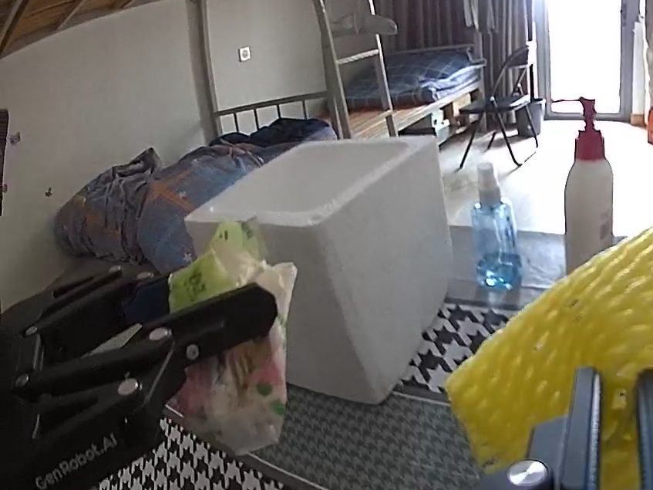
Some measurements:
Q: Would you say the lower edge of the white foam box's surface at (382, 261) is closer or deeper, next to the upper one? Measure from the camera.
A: Deeper
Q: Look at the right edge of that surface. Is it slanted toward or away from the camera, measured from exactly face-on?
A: Away
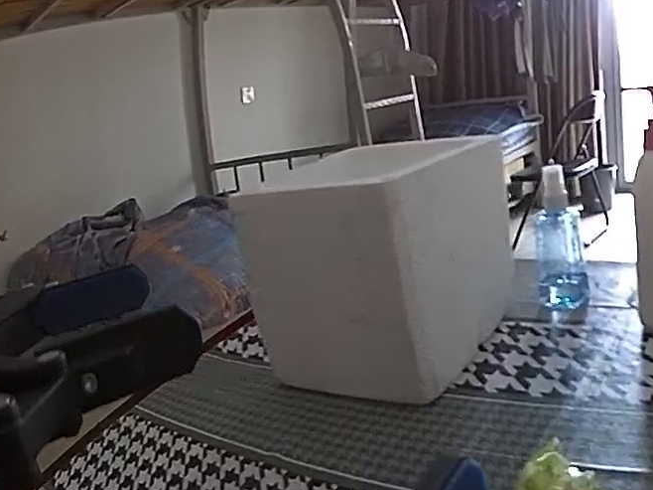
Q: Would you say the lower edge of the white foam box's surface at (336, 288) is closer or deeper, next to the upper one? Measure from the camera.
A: Deeper
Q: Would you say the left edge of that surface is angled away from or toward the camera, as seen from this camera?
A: Away
